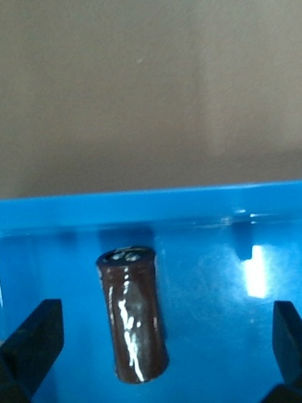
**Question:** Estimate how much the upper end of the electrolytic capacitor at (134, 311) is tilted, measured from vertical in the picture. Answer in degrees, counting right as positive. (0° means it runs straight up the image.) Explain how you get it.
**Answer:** Ends: upper (124, 248); lower (145, 382)
Result: -9

